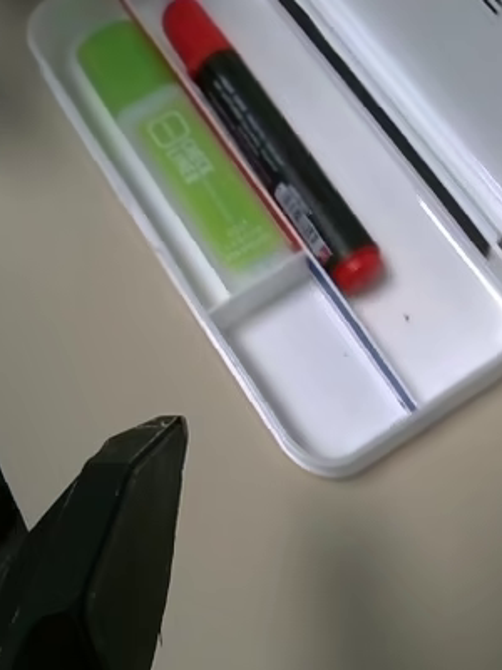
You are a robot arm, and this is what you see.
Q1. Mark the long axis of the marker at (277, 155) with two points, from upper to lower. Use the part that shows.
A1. (167, 7) and (373, 283)

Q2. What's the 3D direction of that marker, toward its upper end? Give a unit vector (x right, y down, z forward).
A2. [-0.51, -0.77, 0.38]

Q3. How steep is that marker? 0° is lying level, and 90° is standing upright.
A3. 1 degree

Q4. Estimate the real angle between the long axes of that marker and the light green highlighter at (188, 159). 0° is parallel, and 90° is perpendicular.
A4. 1 degree

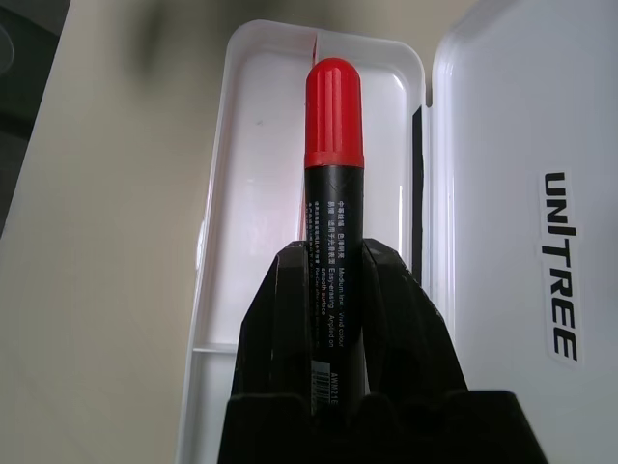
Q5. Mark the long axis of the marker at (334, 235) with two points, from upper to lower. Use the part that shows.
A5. (332, 58) and (334, 413)

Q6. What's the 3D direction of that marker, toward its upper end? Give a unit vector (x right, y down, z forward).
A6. [0.00, -0.99, 0.12]

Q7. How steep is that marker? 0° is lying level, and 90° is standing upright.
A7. 4 degrees

